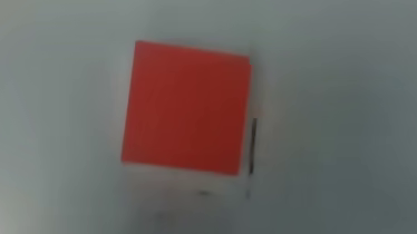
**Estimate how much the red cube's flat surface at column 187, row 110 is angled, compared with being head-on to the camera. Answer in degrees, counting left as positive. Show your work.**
Normal (right, down, forward): x=0.12, y=-0.08, z=-0.99
Result: -5

